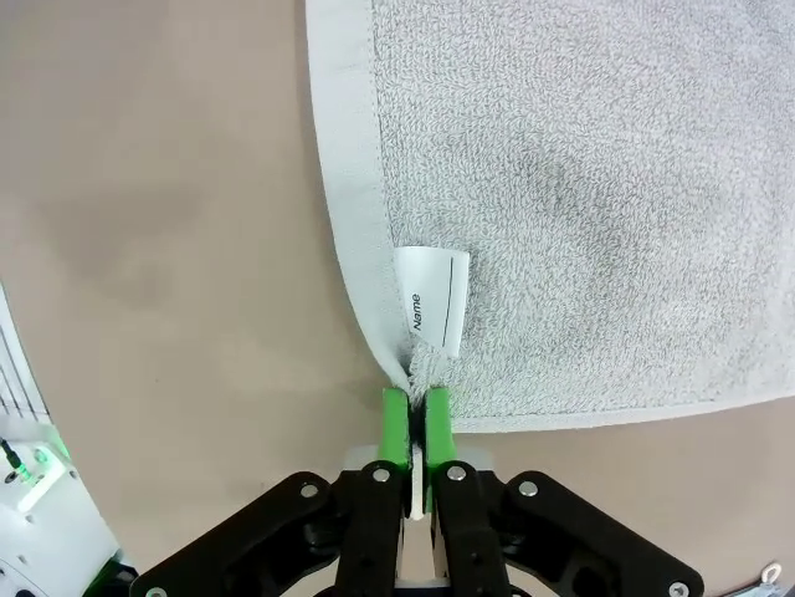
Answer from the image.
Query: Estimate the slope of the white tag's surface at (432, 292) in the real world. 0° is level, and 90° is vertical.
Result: 8°
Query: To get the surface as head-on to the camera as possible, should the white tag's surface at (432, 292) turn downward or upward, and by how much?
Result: turn it up by 19°
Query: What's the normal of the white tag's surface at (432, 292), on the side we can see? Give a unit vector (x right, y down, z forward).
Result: [-0.17, 0.33, -0.93]
